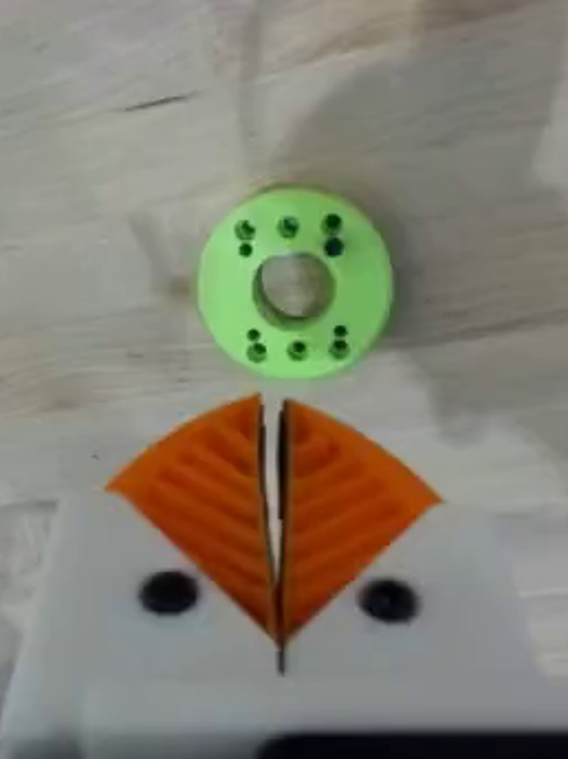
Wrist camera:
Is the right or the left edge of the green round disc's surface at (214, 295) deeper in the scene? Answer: The left edge.
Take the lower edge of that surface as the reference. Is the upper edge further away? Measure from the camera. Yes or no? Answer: No.
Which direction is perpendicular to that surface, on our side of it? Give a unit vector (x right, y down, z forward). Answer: x=-0.11, y=0.34, z=-0.94
